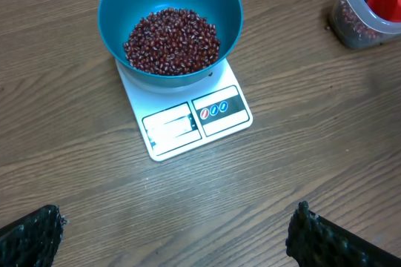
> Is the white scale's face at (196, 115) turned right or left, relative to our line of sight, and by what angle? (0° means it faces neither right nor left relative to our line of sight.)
8 degrees right
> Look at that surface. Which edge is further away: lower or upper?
upper
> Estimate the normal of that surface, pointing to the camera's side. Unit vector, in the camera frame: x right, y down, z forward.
[0.15, -0.15, -0.98]
